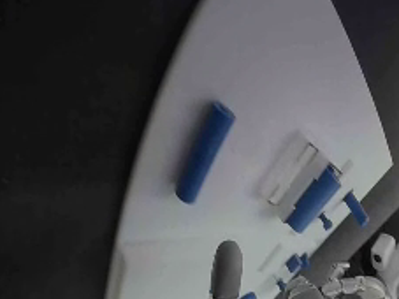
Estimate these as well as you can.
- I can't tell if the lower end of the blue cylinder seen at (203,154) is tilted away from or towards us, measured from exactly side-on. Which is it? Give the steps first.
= Ends: lower (182,200); upper (227,109)
Axis, upper to lower (right, down, forward): (-0.46, 0.79, 0.40)
Result: away
